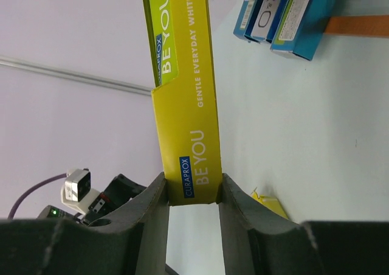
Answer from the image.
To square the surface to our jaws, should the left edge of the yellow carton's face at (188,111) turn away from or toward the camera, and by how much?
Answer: turn it 4° toward the camera
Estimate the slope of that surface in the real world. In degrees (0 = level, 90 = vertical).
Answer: 65°
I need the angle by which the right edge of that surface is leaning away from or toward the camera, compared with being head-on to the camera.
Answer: 6° toward
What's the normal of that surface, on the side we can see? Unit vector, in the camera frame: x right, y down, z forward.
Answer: x=-0.09, y=0.18, z=-0.98
